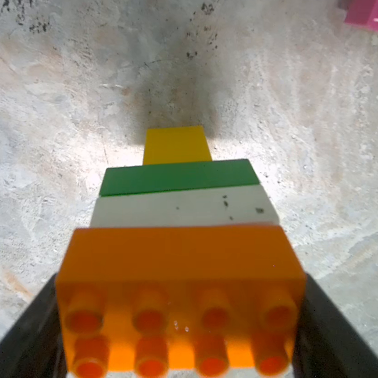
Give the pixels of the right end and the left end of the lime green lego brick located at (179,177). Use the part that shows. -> (258,171) and (99,184)
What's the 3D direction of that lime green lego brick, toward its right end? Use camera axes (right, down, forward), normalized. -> x=0.99, y=-0.08, z=0.11
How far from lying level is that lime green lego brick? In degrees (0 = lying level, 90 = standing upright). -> 3°
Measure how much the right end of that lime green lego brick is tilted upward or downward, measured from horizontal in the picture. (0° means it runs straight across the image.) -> Up by 5°
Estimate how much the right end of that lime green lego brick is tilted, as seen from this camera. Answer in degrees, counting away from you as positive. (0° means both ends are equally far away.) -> 5
